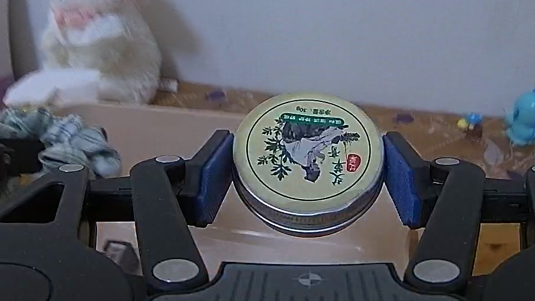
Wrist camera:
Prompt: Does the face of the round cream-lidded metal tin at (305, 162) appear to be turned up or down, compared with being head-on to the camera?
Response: Up.

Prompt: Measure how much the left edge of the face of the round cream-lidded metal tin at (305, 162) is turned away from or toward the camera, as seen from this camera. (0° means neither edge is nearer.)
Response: 1° away.

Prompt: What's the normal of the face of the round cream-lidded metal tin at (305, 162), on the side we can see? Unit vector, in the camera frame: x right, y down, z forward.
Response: (-0.08, -0.56, -0.83)

